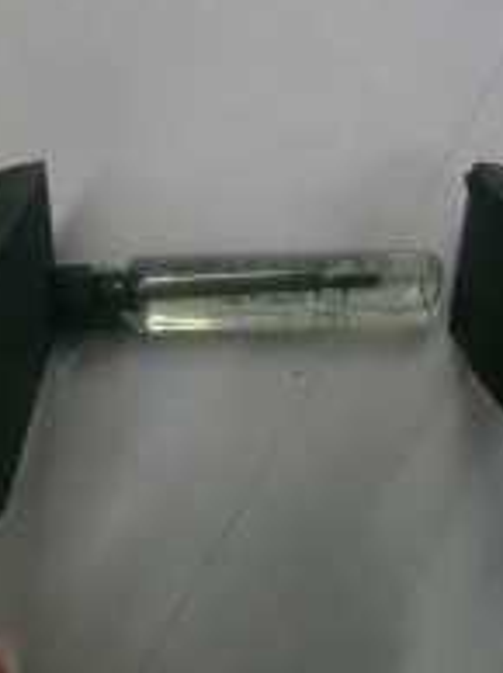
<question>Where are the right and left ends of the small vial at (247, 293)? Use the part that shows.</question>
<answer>(442, 289) and (56, 297)</answer>
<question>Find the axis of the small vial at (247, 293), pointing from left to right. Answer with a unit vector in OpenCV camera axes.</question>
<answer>(1.00, -0.02, 0.04)</answer>
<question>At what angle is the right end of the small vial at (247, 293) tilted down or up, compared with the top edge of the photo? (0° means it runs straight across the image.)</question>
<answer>1 degree up</answer>
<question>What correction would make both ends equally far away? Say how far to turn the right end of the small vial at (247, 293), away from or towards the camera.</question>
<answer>turn it 2 degrees towards the camera</answer>
